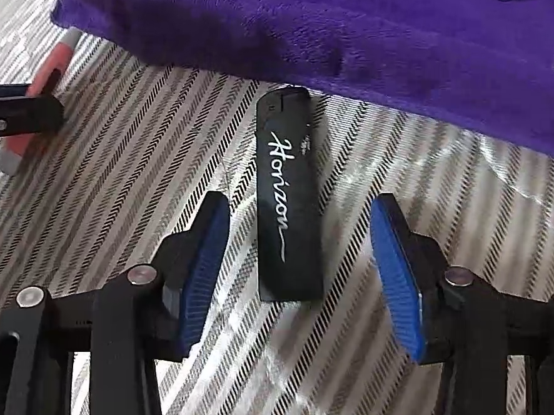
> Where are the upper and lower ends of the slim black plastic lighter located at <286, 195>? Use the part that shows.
<287, 86> and <285, 303>
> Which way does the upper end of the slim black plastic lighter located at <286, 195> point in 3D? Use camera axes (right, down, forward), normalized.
[0.02, -0.96, 0.27]
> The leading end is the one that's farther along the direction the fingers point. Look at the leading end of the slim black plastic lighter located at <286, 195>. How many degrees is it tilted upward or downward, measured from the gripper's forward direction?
Up by 44°
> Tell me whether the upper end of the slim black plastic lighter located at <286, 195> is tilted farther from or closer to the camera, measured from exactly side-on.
Farther
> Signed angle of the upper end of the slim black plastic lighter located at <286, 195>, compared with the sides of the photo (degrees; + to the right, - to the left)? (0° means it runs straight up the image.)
0
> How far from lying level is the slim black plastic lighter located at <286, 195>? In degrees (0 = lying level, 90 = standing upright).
1°
